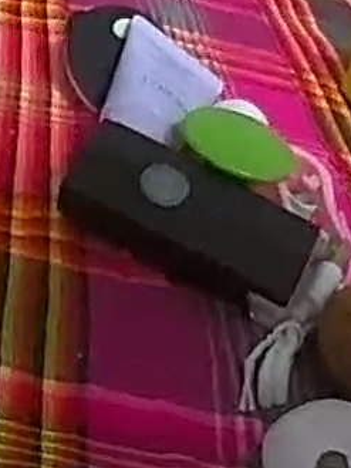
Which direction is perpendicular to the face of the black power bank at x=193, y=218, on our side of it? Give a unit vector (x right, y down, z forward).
x=0.21, y=-0.56, z=-0.80
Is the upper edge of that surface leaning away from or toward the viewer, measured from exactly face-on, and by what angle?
36° away
